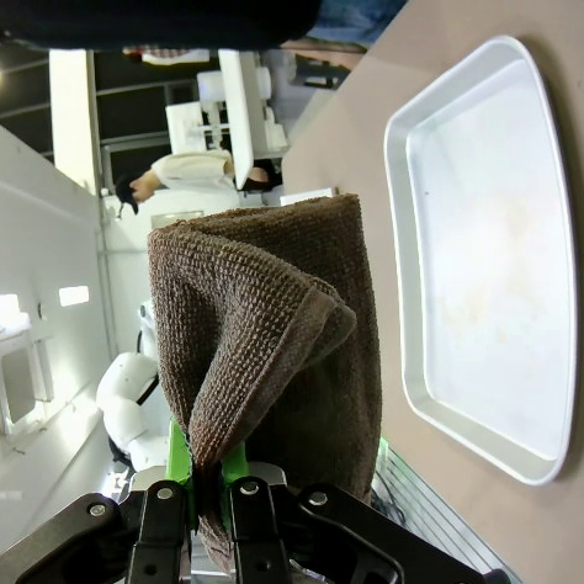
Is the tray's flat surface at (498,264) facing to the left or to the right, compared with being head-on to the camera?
left

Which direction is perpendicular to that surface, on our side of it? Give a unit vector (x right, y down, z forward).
x=-0.97, y=0.11, z=-0.20

